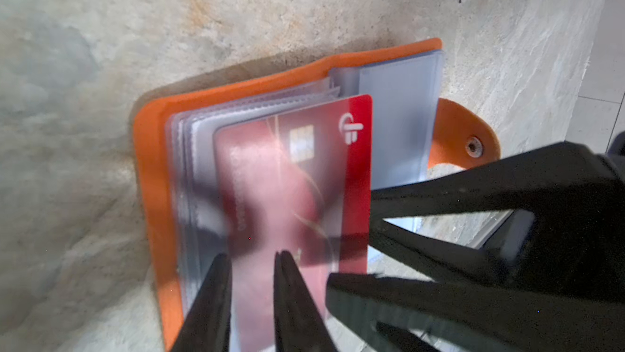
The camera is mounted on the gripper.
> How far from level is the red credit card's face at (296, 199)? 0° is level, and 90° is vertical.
17 degrees.
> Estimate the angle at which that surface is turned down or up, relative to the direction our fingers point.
12 degrees up.
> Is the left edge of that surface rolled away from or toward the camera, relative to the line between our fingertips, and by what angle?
19 degrees toward.
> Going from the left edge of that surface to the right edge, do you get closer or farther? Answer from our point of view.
Farther.
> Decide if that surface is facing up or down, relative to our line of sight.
Down.
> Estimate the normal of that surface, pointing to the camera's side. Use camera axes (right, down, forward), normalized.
x=0.49, y=0.45, z=-0.75
